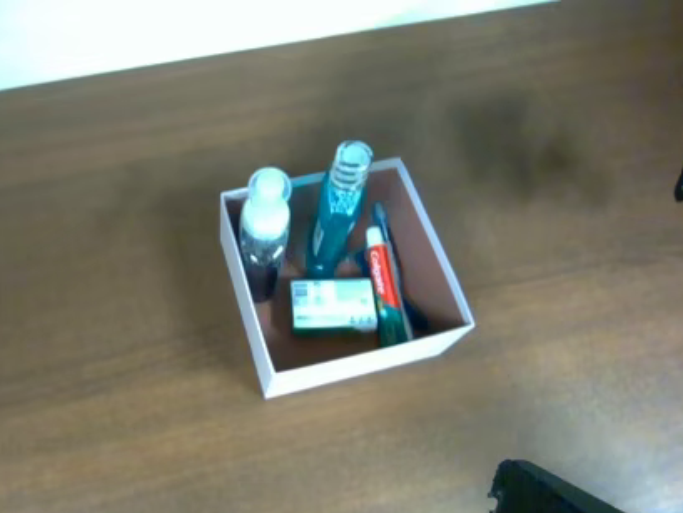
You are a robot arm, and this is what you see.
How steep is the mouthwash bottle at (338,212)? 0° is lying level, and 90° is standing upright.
81 degrees.

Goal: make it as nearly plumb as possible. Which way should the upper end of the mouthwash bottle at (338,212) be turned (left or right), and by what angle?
Turn it 2 degrees right.

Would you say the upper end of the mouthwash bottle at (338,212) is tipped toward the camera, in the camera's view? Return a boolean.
True

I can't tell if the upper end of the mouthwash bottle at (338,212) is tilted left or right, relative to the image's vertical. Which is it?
Right.

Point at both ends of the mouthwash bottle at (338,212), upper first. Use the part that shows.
(360,141) and (317,279)

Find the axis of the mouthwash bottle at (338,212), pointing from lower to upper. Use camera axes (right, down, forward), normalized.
x=0.20, y=-0.59, z=-0.78

